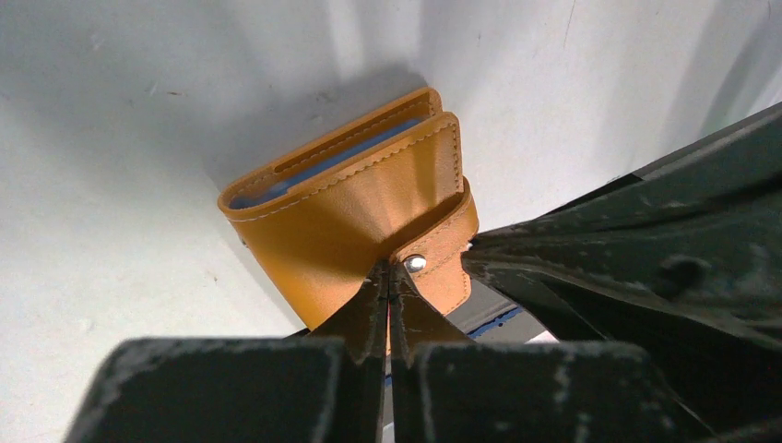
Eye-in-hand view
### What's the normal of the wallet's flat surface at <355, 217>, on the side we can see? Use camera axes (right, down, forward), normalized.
[0.46, 0.56, -0.69]

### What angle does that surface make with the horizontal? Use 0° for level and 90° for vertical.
2°

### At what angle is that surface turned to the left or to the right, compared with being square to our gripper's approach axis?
Right by 28°

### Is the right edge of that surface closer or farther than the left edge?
Farther

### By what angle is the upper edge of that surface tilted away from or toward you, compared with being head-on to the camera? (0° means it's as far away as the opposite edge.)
Toward by 37°

